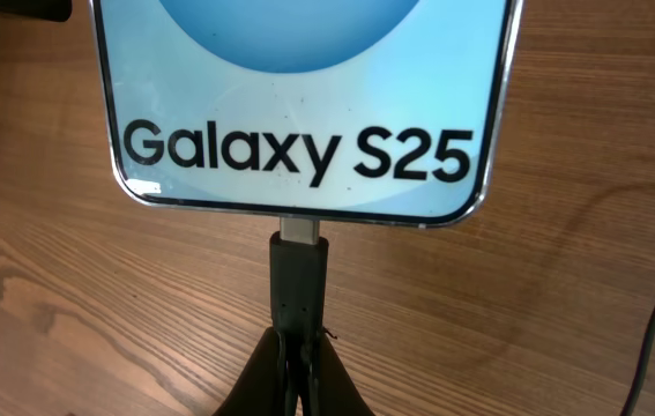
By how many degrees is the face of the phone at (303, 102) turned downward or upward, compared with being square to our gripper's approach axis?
8 degrees up.
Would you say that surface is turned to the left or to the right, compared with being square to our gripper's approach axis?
Left.
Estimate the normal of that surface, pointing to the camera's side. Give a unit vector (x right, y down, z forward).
x=-0.08, y=0.28, z=-0.96
